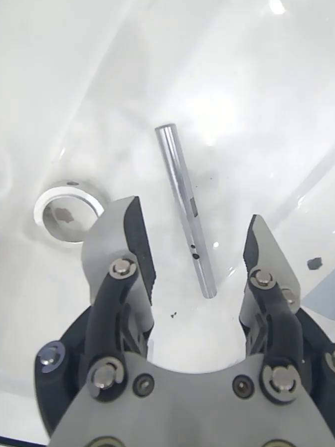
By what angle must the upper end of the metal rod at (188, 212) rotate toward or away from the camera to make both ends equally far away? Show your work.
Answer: Ends: upper (164, 124); lower (211, 298)
Axis, lower to upper (right, down, forward): x=-0.27, y=-0.85, z=-0.45
Result: Turn it away from the camera by 30 degrees.
